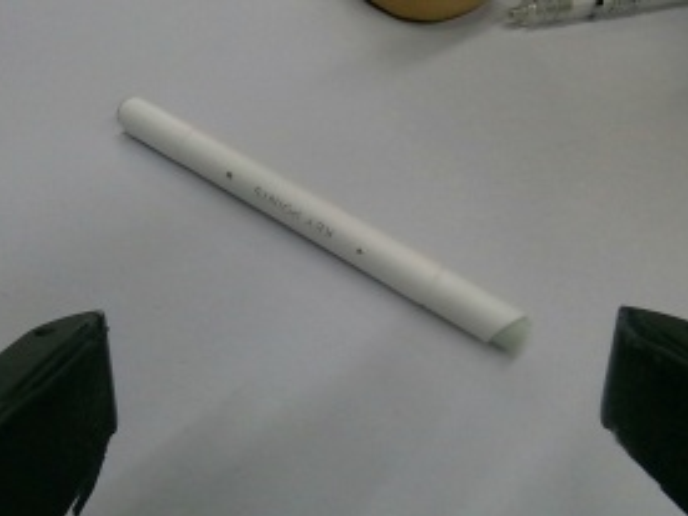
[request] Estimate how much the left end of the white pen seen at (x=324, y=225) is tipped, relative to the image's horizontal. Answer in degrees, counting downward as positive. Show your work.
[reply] Ends: left (x=118, y=107); right (x=524, y=340)
Result: -30
